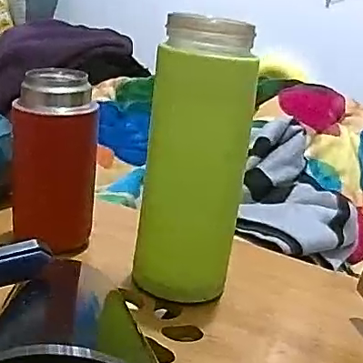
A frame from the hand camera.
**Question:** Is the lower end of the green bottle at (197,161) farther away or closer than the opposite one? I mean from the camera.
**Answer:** Farther away.

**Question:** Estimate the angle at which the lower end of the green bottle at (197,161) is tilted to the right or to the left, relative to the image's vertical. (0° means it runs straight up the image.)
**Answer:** Left by 7°.

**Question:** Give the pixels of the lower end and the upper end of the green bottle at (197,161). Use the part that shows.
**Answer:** (177,306) and (211,16)

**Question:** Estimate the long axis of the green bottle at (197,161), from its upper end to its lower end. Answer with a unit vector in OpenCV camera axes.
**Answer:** x=-0.12, y=0.94, z=0.33

